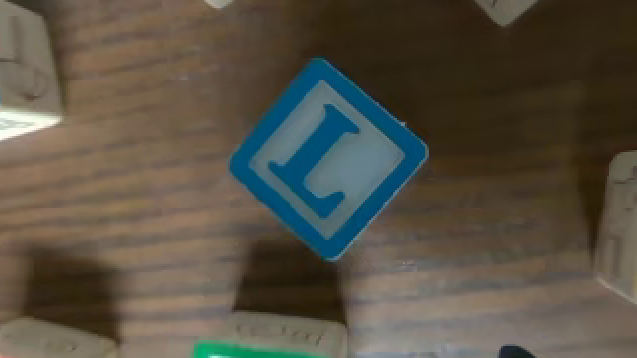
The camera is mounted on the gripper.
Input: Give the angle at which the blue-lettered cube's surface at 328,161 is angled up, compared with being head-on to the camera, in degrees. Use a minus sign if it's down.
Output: 2
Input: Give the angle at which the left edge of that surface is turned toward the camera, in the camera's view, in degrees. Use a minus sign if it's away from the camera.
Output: -8
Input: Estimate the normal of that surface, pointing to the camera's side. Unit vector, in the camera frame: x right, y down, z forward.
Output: (-0.15, -0.01, -0.99)
